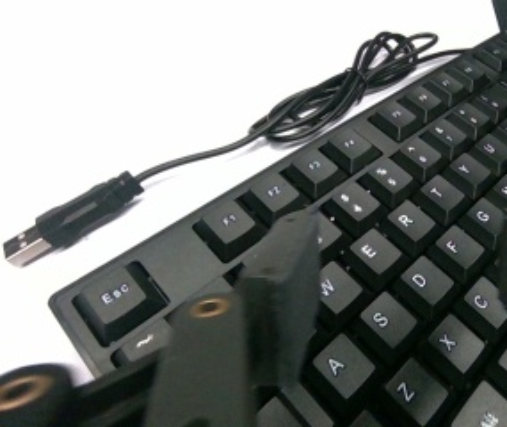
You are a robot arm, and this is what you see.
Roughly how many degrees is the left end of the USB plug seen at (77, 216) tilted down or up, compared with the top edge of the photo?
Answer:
32° down
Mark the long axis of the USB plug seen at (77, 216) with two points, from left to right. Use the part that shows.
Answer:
(7, 259) and (136, 180)
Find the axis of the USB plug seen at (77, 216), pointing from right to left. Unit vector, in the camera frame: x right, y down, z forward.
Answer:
(-0.77, 0.61, -0.18)
